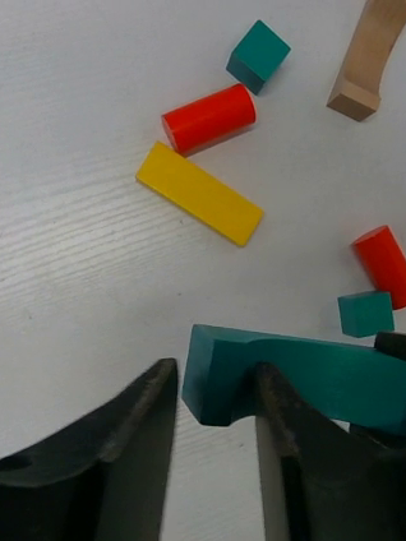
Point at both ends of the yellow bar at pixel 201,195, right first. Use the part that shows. 254,230 and 145,158
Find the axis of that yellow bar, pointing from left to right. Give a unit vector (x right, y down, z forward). [0.84, 0.53, 0.09]
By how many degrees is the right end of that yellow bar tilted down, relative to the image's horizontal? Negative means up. 33
